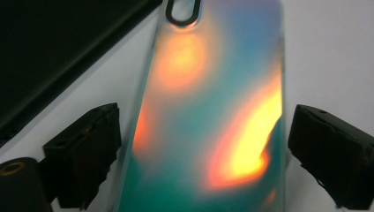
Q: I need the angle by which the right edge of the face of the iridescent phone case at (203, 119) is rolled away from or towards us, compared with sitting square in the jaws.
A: away from us by 1 deg
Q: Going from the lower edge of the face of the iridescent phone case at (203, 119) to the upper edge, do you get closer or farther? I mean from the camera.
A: farther
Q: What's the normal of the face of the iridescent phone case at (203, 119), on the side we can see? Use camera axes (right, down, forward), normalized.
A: [0.03, -0.29, -0.96]
